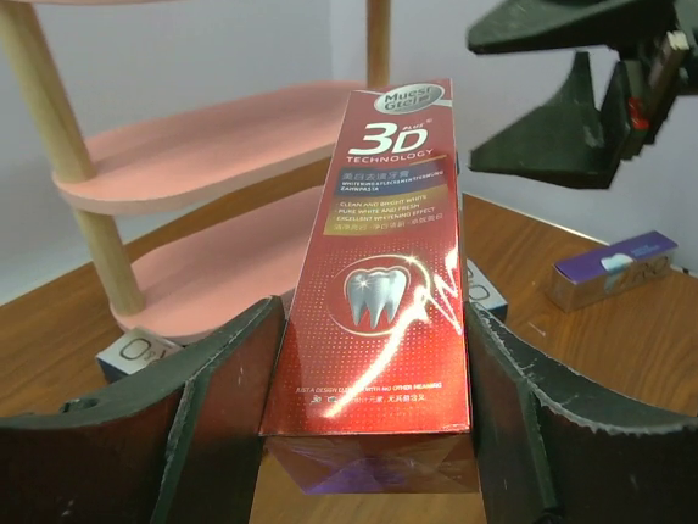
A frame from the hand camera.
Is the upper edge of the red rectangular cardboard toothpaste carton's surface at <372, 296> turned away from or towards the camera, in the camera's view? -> Away
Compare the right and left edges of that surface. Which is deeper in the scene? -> Left
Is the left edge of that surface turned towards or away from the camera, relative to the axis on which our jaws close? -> Away
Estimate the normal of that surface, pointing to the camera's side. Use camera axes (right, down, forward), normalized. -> x=-0.22, y=-0.68, z=-0.70
